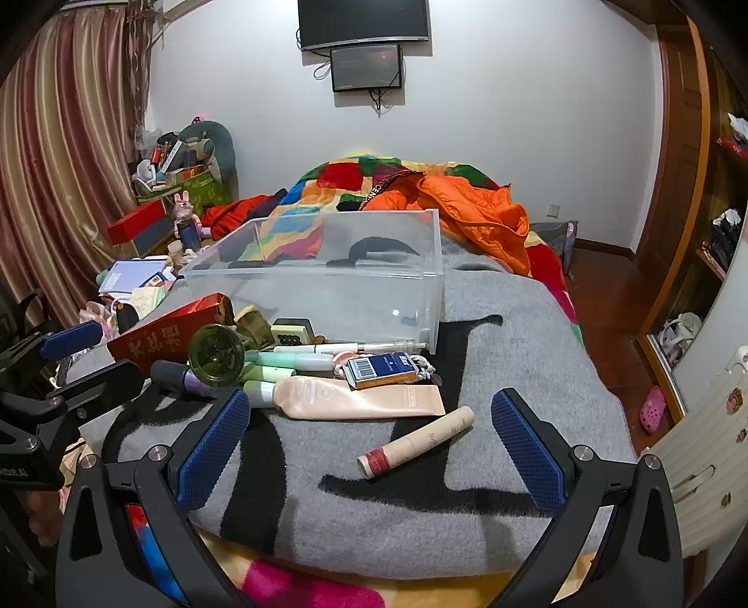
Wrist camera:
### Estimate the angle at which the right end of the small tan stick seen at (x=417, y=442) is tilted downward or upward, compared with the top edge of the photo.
up by 27°

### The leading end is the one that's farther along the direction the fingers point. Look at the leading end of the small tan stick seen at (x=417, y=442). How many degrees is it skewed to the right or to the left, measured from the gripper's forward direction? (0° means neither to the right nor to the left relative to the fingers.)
right by 62°

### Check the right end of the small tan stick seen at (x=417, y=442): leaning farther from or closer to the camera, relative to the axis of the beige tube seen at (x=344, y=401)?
farther

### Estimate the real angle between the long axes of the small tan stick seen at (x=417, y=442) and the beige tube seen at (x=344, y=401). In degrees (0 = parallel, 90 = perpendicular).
31°

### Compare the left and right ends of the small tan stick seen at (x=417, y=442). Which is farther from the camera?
right

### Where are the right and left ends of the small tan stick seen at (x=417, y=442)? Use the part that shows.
(x=472, y=411) and (x=360, y=469)

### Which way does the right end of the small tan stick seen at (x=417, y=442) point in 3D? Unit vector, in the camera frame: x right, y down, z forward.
[0.87, -0.22, 0.44]

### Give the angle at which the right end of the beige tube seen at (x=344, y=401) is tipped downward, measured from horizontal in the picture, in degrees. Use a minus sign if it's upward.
3

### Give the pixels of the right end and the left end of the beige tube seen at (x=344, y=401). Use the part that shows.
(x=444, y=402) and (x=243, y=392)

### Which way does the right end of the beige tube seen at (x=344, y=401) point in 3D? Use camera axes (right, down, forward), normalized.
[1.00, 0.02, -0.01]

